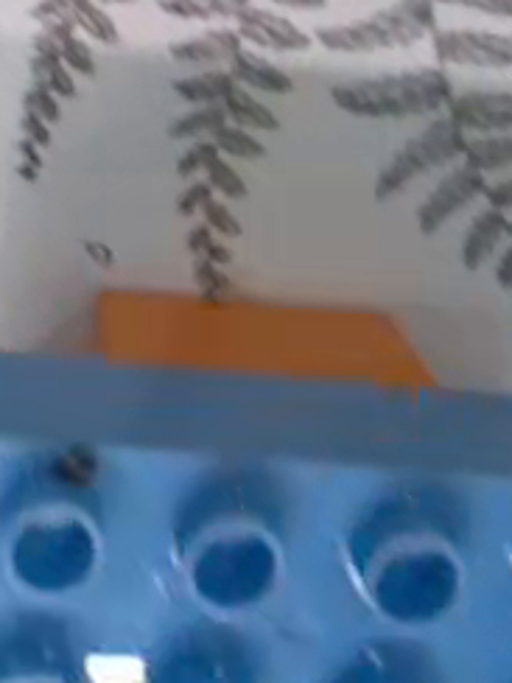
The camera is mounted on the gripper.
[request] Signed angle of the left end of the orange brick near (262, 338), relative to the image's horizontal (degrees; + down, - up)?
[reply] -5
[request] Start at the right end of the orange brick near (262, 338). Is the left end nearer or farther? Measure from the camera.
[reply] nearer
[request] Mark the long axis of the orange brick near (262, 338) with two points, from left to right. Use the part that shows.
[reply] (95, 323) and (437, 354)
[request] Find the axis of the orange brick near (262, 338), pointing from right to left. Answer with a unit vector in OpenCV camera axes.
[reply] x=-0.97, y=-0.08, z=-0.22
